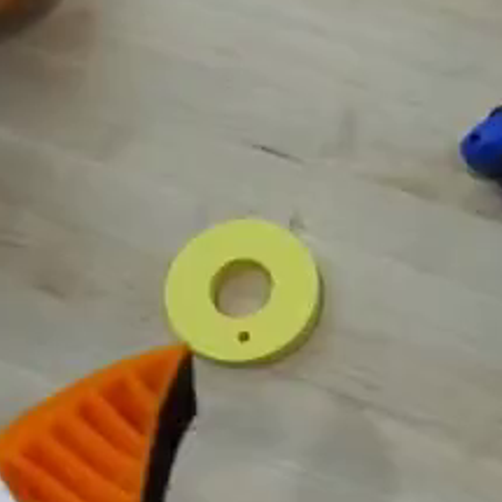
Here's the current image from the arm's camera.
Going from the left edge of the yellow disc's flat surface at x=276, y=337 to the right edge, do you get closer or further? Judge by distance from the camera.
closer
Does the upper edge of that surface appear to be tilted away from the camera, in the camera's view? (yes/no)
yes
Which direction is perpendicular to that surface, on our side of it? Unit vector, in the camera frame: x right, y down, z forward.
[-0.20, -0.43, -0.88]
